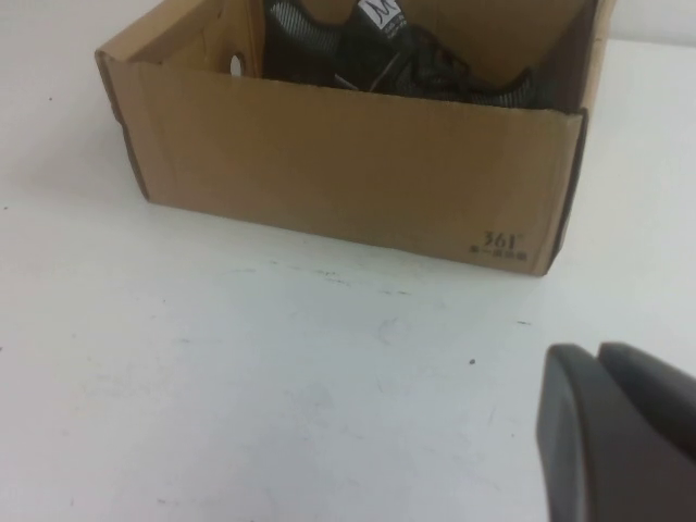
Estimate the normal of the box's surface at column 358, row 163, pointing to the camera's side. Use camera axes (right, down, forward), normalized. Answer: (-0.34, 0.67, -0.66)
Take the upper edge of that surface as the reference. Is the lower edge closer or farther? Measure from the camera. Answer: Farther
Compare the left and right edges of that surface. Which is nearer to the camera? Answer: Right
